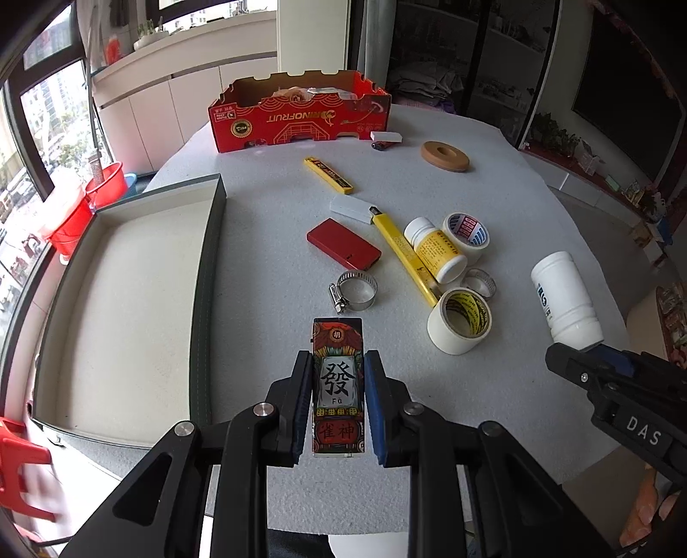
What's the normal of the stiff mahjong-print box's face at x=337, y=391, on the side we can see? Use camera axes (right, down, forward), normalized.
x=0.06, y=-0.50, z=-0.86

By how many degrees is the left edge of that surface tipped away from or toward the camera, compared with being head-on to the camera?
toward the camera by 3°

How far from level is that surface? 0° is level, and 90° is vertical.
5°

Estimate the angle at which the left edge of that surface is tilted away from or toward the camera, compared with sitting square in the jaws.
toward the camera by 2°

